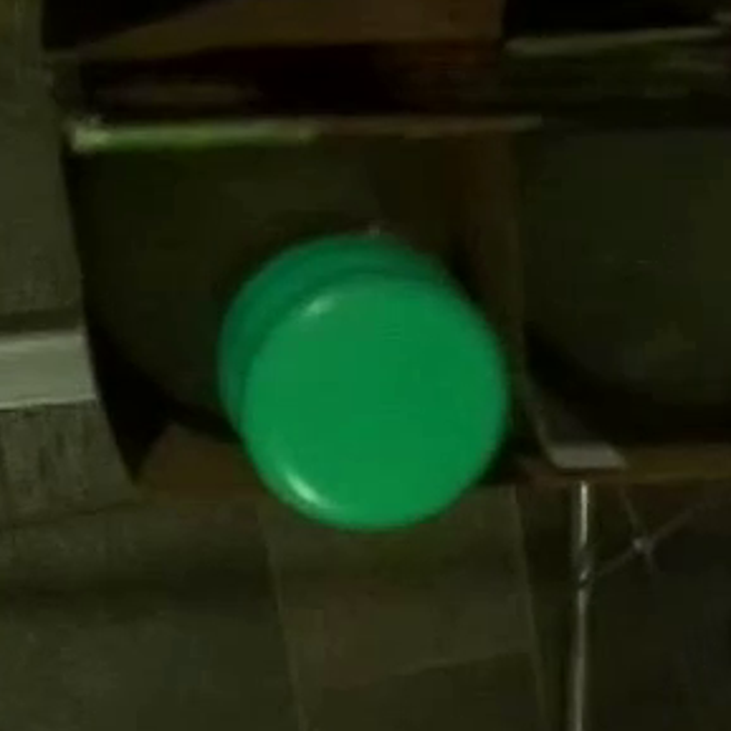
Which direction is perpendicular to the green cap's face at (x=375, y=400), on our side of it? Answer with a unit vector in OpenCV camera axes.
(0.18, 0.22, -0.96)
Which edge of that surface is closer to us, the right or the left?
left
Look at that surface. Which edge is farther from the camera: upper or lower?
lower
